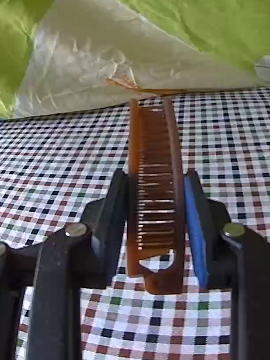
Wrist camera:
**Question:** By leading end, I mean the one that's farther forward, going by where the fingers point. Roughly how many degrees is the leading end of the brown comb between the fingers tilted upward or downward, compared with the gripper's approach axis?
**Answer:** 38° upward

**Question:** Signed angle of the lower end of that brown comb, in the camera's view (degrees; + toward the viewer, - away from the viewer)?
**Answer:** 21

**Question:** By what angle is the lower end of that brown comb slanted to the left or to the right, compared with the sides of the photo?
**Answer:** 0°

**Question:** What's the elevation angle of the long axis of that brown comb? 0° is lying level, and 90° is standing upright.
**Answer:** 25°

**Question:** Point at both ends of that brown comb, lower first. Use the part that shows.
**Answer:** (154,294) and (156,99)

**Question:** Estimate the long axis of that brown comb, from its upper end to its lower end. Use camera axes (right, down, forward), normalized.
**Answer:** [-0.04, 0.93, -0.37]

